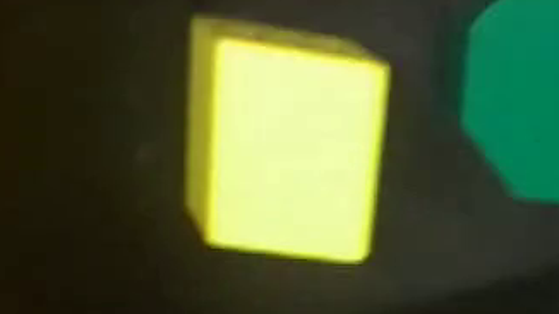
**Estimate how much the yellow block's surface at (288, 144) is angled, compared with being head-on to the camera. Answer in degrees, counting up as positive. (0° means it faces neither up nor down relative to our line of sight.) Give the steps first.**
Normal (right, down, forward): (0.04, 0.24, -0.97)
Result: -14

